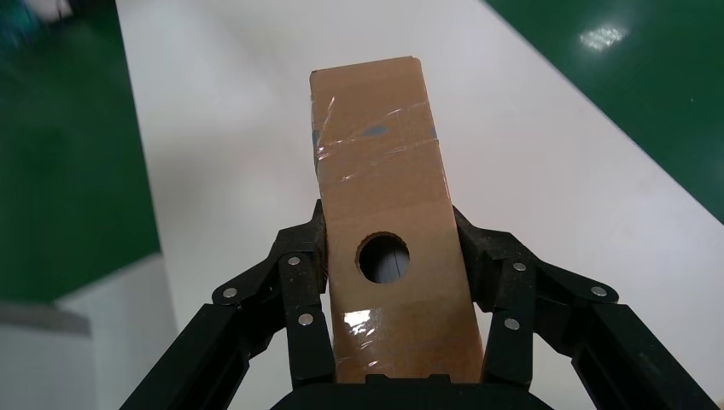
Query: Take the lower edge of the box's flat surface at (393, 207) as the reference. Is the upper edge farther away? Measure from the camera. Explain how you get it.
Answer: Normal (right, down, forward): x=-0.05, y=-0.36, z=-0.93
Result: yes
